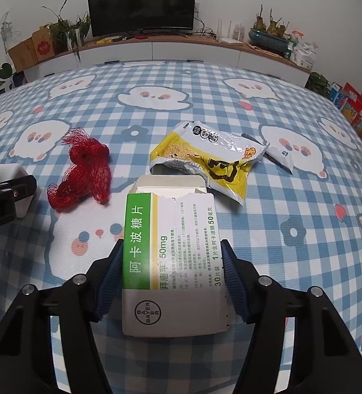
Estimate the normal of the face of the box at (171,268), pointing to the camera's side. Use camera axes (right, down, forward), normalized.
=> [0.08, -0.49, -0.87]
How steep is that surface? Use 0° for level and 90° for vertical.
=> 2 degrees
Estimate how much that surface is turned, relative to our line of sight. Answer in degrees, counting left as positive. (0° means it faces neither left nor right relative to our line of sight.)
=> -2
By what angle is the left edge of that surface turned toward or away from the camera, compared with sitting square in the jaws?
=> 3 degrees toward the camera
